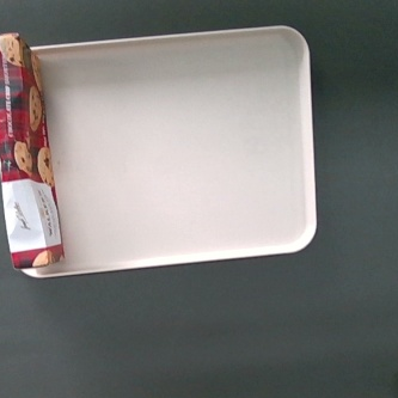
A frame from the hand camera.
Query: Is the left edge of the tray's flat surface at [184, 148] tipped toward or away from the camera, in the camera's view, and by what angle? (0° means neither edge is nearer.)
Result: 8 deg toward
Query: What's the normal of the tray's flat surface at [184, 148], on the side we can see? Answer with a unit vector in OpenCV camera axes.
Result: [0.16, -0.05, -0.99]
